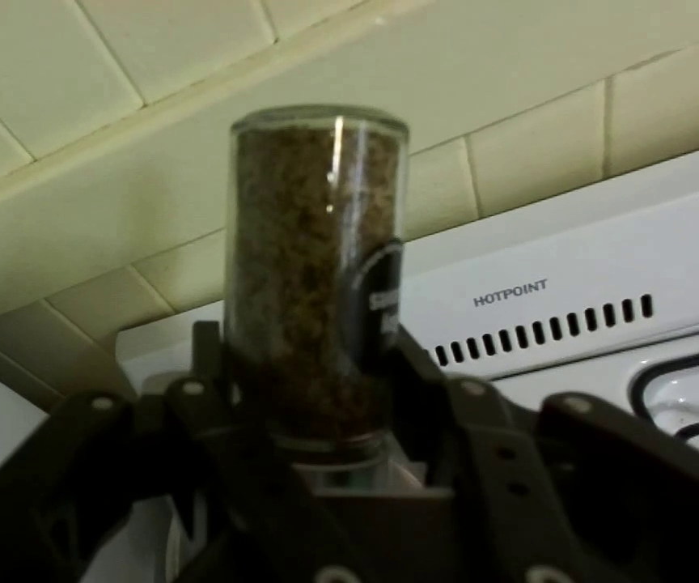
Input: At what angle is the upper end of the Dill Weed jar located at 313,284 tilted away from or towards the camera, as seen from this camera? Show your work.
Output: Ends: upper 320,104; lower 306,462
Axis, lower to upper (right, down, forward): x=0.04, y=-1.00, z=-0.09
Result: 5° towards.
